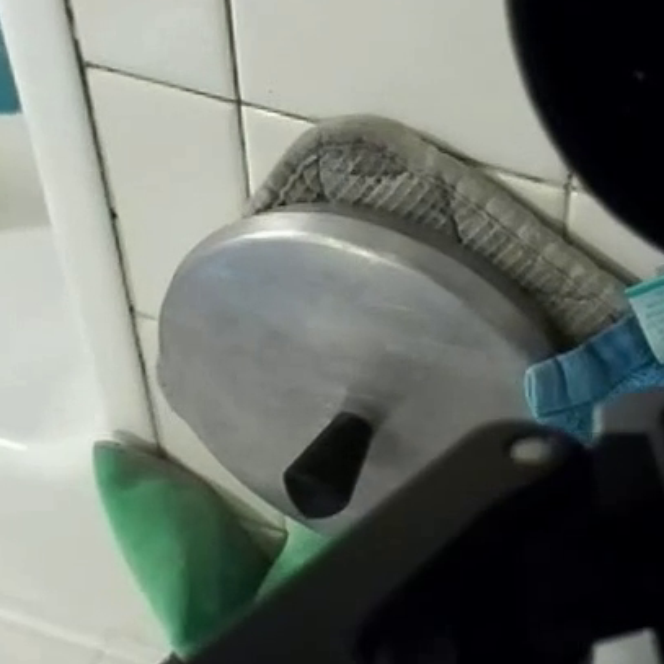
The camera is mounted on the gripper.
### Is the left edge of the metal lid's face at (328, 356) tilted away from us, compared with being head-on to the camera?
Yes.

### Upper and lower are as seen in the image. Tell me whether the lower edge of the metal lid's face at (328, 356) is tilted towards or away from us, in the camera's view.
Away.

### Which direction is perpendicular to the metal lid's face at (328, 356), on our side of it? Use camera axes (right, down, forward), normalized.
(-0.43, 0.64, -0.63)

